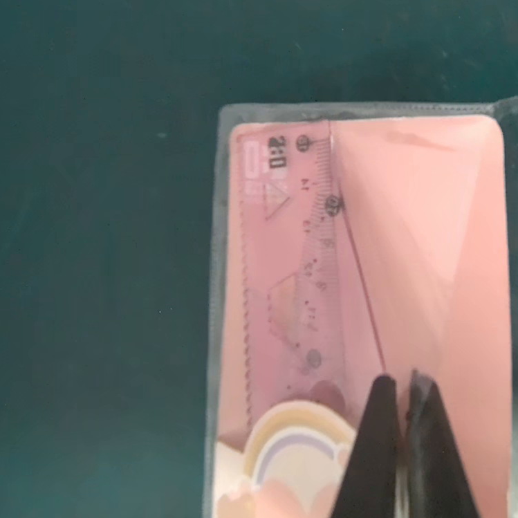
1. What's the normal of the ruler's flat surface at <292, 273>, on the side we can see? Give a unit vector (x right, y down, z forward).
(-0.45, 0.01, -0.89)
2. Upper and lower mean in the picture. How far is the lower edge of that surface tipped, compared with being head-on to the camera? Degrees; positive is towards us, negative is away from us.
-3
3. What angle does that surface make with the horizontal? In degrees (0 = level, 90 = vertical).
9 degrees
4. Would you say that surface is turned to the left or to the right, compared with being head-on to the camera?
left
